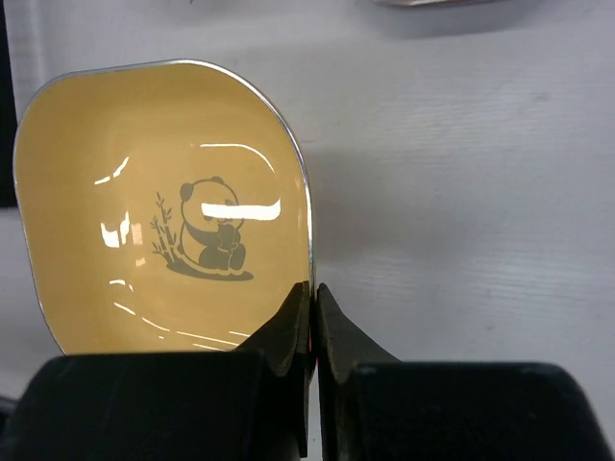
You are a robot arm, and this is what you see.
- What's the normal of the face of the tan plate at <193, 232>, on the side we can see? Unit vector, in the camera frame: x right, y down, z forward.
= x=-0.27, y=0.17, z=-0.95
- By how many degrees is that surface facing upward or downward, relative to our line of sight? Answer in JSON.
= {"direction": "down", "degrees": 12}
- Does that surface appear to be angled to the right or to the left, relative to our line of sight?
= Left.
